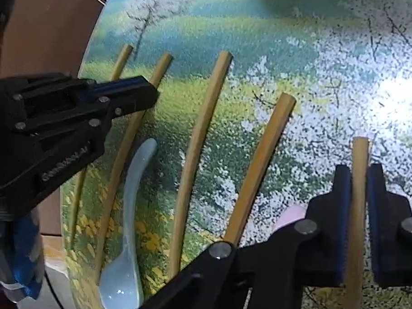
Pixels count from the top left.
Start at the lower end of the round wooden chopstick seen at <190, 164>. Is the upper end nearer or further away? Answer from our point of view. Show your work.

Ends: upper <227, 51>; lower <172, 280>
Axis, lower to upper (right, down, forward): x=0.29, y=-0.95, z=-0.11
Result: nearer

